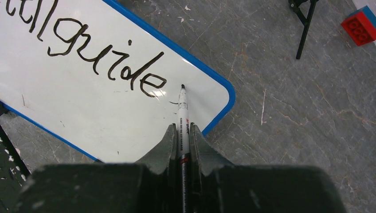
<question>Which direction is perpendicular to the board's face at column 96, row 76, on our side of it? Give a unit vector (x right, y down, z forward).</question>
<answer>x=-0.22, y=0.48, z=-0.85</answer>
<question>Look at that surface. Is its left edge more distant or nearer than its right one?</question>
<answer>More distant</answer>
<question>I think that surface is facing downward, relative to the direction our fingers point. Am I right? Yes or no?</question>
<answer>No</answer>
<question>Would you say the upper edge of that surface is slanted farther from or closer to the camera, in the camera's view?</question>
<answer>Closer</answer>
